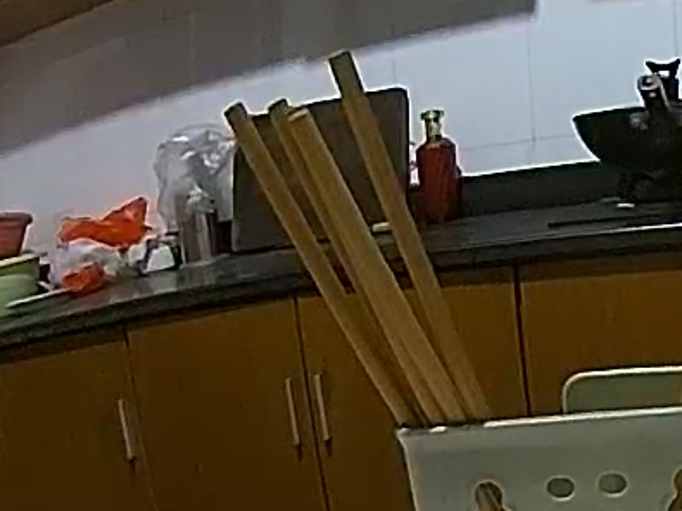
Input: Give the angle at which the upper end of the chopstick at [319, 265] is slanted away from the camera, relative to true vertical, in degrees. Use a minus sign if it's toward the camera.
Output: -2
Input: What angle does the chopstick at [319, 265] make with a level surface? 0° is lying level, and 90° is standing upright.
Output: 67 degrees
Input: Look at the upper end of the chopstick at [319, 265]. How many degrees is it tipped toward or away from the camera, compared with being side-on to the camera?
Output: toward the camera by 4 degrees
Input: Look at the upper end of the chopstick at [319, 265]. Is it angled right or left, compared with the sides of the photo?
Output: left
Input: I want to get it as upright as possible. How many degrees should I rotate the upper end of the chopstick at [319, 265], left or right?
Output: turn it right by 23 degrees
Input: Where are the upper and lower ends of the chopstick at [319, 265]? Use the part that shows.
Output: [235, 104] and [411, 424]
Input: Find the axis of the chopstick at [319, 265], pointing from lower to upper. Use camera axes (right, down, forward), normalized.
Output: [-0.50, -0.86, -0.08]
